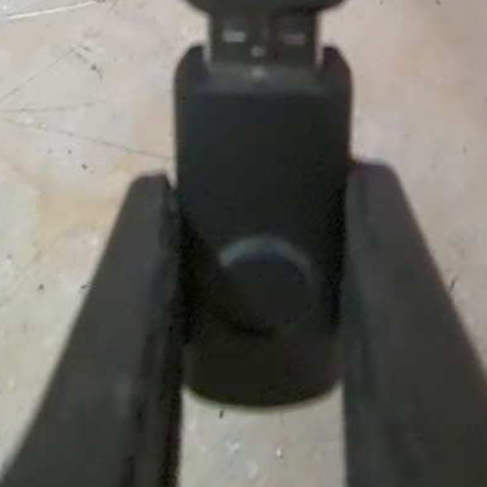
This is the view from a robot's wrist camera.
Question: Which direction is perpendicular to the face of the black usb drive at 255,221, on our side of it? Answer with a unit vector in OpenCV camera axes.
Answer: [-0.01, 0.64, -0.77]

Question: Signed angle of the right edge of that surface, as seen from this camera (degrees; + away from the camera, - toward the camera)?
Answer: 0

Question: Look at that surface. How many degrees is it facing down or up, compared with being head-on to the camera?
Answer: 39 degrees down

